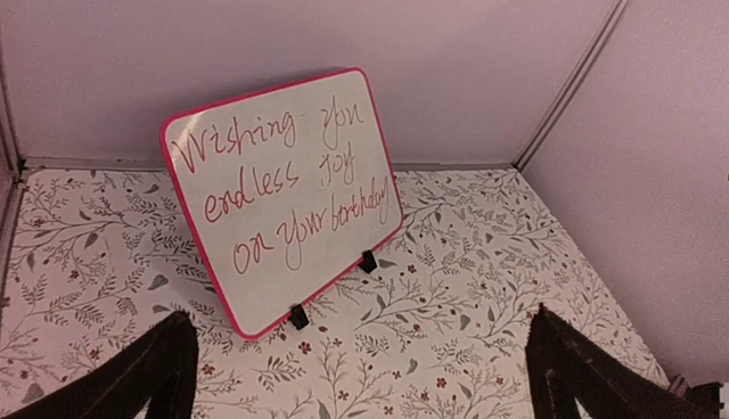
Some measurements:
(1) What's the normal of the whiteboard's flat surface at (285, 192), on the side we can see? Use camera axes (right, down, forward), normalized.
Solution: [0.74, 0.01, -0.67]
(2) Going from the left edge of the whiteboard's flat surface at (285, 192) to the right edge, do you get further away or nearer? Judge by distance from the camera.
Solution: Further away
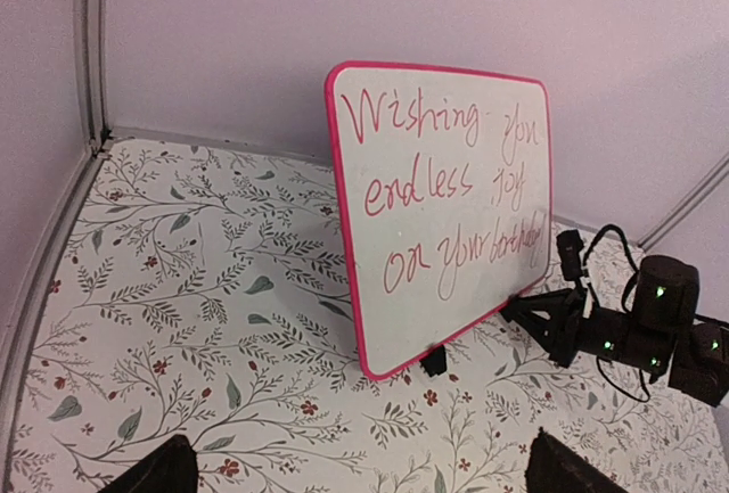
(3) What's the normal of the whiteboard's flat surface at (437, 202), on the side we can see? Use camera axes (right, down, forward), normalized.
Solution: [0.62, 0.16, -0.77]
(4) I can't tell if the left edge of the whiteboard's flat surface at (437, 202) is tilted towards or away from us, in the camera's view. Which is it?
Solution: Towards us
